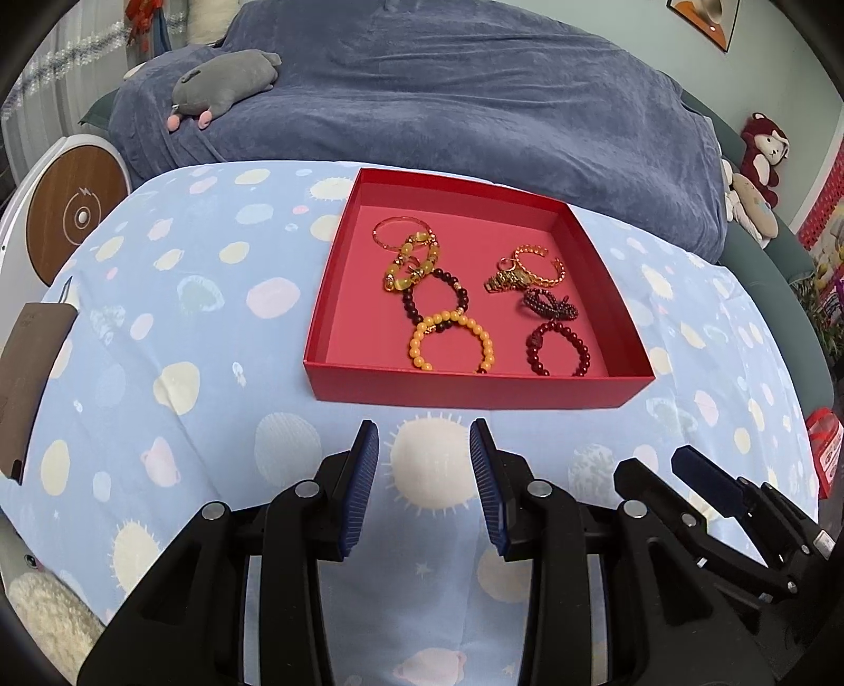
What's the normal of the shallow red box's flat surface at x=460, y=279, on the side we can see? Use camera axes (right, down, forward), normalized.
x=0.14, y=-0.57, z=-0.81
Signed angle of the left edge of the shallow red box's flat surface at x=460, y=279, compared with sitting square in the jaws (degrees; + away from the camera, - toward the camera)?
-7
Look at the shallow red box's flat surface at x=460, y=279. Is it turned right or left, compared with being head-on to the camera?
right
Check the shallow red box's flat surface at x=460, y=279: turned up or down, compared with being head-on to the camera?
up
